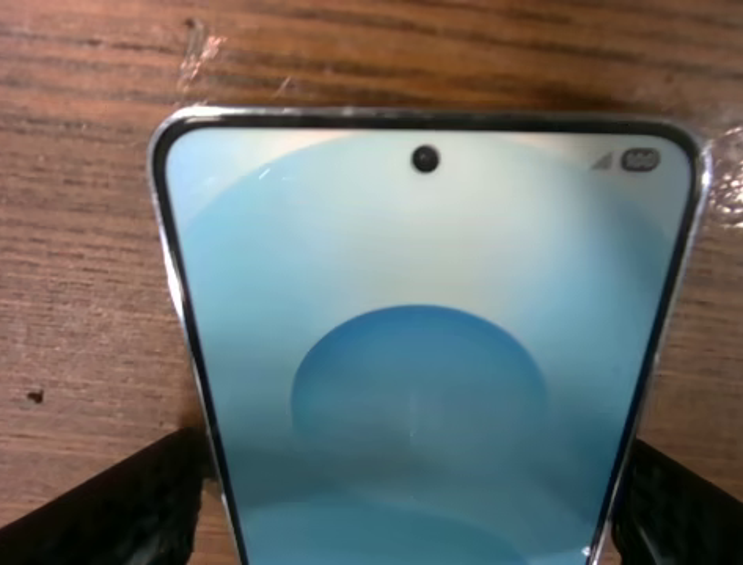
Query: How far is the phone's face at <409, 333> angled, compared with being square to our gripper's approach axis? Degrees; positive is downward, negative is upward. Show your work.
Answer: Normal (right, down, forward): (-0.07, 0.41, -0.91)
Fingers: (0.07, -0.44, 0.90)
Result: -2
